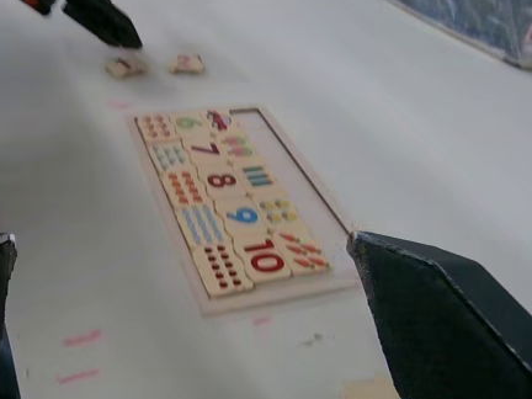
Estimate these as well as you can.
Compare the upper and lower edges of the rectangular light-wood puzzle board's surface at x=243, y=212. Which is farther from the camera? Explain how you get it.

Normal (right, down, forward): (0.25, -0.73, -0.64)
Result: the upper edge

